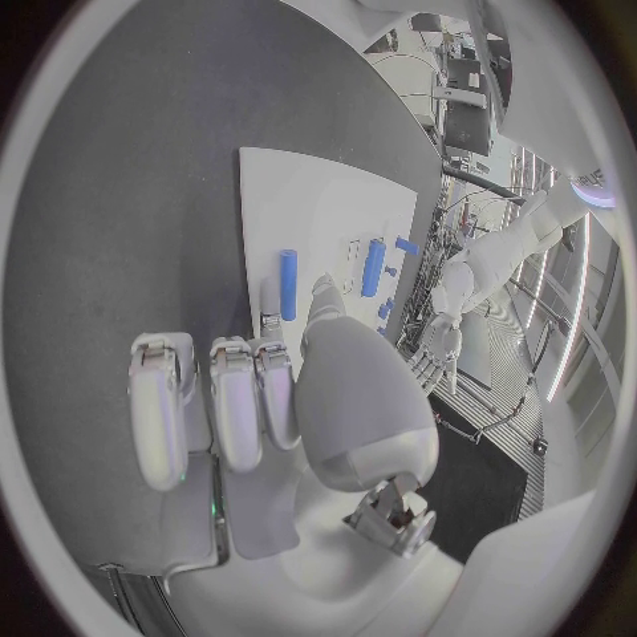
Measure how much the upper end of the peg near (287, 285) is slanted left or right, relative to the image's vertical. right by 2 degrees
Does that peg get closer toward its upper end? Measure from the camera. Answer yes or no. yes
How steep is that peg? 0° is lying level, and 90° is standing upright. 1 degree
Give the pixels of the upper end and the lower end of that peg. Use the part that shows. (289, 249) and (287, 320)
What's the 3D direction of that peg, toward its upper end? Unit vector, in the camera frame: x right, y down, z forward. (0.11, -0.83, -0.55)
